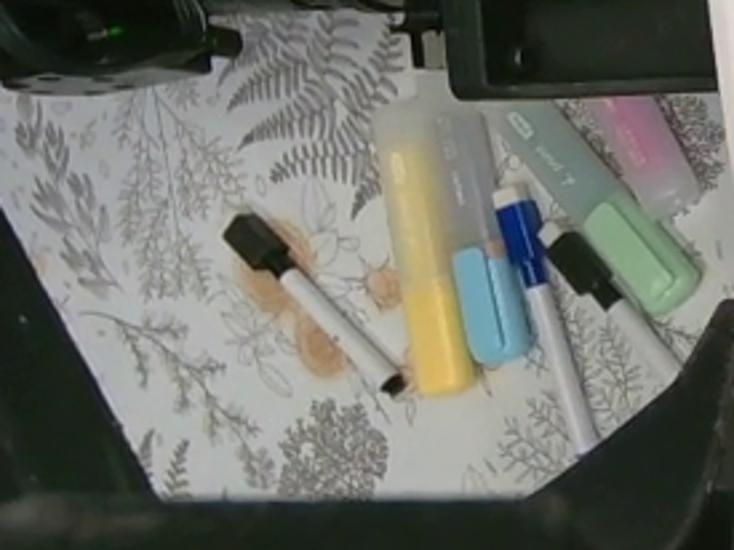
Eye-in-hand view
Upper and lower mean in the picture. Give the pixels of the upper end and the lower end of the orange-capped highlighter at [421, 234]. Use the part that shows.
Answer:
[401, 74] and [442, 395]
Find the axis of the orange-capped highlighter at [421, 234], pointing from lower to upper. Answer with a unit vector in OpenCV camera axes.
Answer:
[-0.12, -0.99, 0.12]
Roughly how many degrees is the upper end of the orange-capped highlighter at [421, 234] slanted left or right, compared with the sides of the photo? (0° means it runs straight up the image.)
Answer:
Left by 7 degrees.
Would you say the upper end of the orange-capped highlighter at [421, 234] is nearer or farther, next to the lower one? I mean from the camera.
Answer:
Farther.
